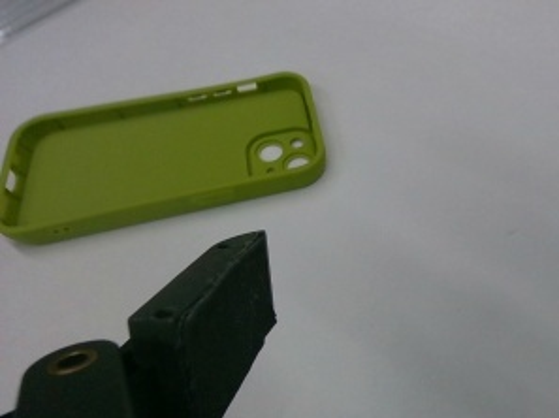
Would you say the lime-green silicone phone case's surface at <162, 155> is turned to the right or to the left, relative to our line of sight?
to the left
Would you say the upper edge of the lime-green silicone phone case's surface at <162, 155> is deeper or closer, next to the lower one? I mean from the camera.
deeper
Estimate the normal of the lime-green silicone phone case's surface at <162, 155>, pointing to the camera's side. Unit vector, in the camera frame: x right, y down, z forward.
x=-0.22, y=-0.53, z=-0.82
